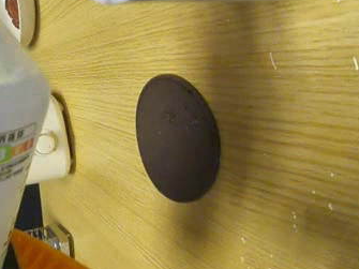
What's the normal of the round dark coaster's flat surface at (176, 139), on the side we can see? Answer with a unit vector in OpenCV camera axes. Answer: [-0.75, 0.20, -0.63]
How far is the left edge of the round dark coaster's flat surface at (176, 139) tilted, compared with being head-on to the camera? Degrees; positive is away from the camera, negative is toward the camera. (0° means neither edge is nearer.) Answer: 51
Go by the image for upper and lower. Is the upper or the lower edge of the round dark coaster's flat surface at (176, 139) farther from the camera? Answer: lower
